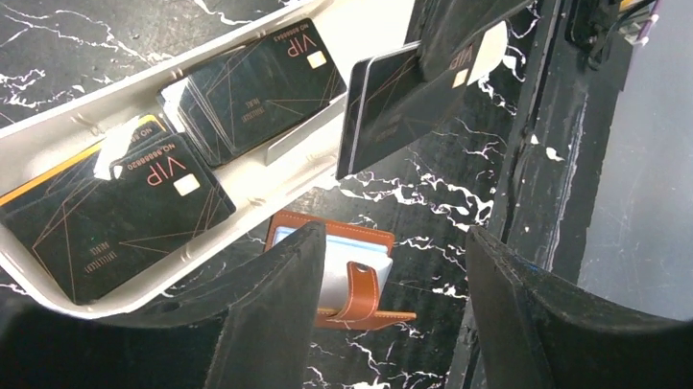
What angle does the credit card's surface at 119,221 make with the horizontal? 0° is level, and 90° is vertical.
0°
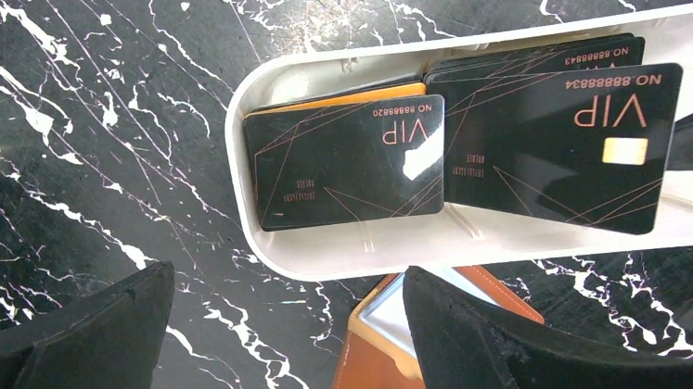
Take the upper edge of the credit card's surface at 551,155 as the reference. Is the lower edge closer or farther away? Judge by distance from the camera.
Farther away
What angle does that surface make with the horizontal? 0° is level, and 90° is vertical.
31°
